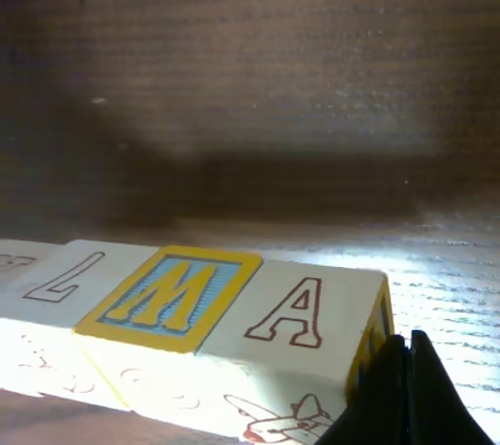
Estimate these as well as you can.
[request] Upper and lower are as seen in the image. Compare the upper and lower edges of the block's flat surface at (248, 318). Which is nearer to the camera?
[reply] the lower edge
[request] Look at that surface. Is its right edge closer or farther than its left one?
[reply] closer
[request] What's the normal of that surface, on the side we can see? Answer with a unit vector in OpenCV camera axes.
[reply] [-0.24, -0.81, -0.53]
